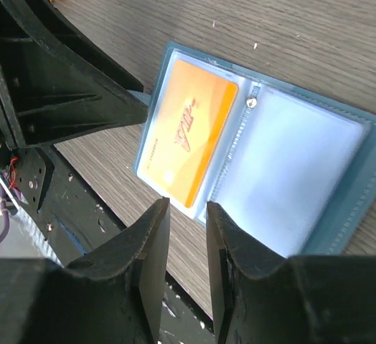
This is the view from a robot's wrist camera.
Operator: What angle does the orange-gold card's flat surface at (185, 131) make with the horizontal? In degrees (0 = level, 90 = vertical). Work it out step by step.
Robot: Normal (right, down, forward): [-0.65, 0.08, -0.75]
Up: [-0.64, 0.09, -0.76]
Result: 1°
